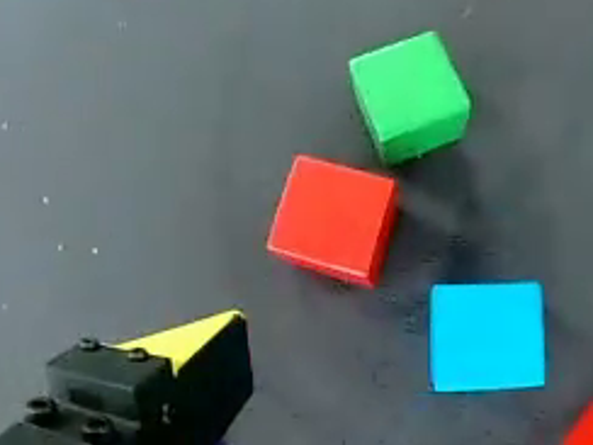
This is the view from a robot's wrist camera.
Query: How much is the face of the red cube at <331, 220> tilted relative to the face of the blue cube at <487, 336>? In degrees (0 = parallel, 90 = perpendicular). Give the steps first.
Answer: Normal (right, down, forward): x=-0.23, y=-0.20, z=-0.95
Other normal: x=-0.25, y=-0.21, z=-0.95
Result: 1 degree
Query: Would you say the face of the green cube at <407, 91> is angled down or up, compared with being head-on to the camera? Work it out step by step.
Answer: Normal (right, down, forward): x=-0.22, y=-0.19, z=-0.96
Result: up
